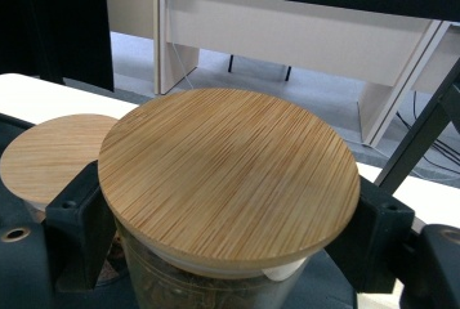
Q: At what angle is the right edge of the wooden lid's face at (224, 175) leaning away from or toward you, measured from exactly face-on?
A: 8° away
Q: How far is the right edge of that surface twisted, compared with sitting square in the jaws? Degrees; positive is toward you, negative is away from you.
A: 0
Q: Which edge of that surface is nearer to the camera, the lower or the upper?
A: lower
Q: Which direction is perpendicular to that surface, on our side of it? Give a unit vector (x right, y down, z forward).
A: x=0.11, y=-0.74, z=-0.67
